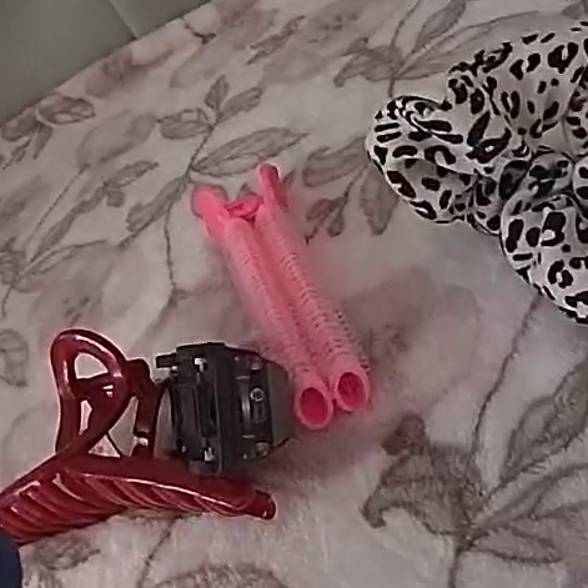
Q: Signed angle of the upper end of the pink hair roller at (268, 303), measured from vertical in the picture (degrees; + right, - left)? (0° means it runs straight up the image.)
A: -26
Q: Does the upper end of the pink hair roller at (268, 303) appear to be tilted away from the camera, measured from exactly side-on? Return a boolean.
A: True
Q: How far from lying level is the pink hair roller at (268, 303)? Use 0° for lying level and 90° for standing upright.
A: 5°.
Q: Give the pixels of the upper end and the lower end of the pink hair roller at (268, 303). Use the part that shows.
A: (210, 182) and (327, 424)
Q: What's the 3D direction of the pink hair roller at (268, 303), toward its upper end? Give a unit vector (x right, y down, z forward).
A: (-0.34, -0.65, 0.68)
